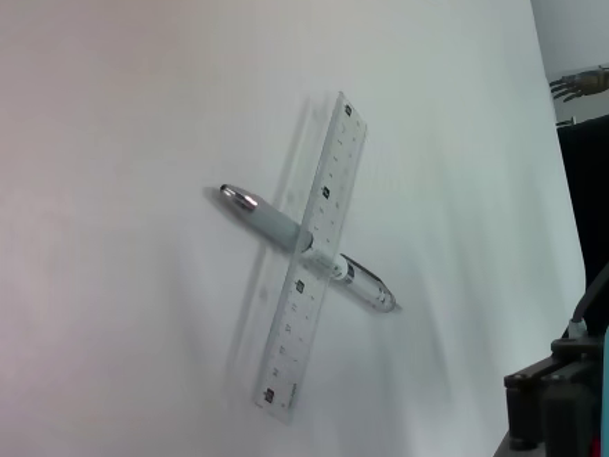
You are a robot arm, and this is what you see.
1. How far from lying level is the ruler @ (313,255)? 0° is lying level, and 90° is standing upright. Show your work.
Ends: upper (356,98); lower (268,418)
Axis, lower to upper (right, down, forward): (0.23, -0.84, 0.50)
Up: (0.81, -0.10, -0.57)
Result: 1 deg.
